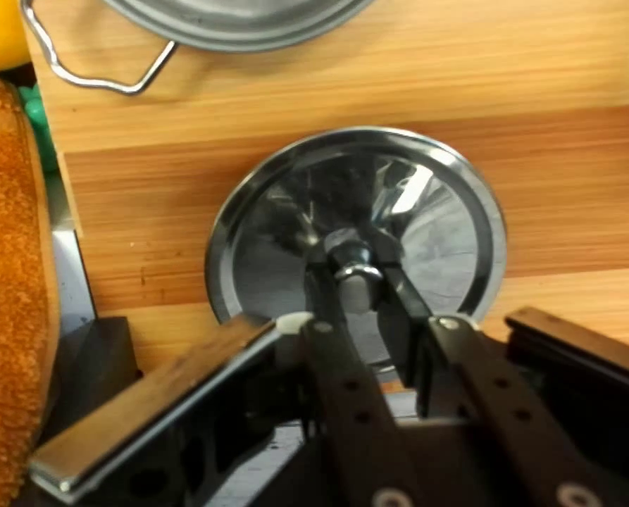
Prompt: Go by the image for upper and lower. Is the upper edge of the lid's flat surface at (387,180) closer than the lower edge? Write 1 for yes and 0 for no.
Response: 1

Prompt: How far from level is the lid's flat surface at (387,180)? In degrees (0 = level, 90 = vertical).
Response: 2°

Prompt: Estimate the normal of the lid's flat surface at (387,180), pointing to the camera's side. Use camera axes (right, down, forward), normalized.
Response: x=0.03, y=0.42, z=-0.91

